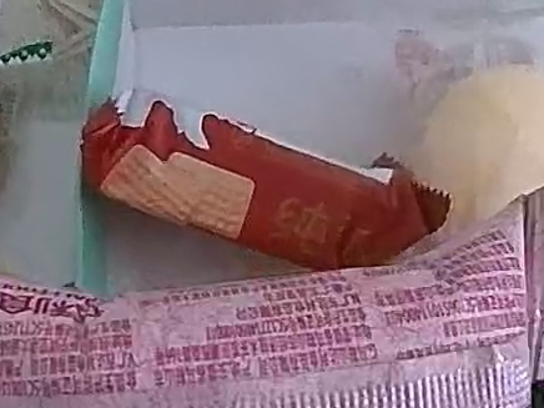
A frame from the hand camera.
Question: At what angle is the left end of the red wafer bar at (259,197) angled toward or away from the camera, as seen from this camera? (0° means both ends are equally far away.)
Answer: 4 degrees away

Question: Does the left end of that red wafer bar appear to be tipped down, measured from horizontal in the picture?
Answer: no

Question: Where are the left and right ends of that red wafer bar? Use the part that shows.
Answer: (79,148) and (440,245)

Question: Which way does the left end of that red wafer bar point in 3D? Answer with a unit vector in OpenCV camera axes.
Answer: (-0.96, -0.26, 0.04)

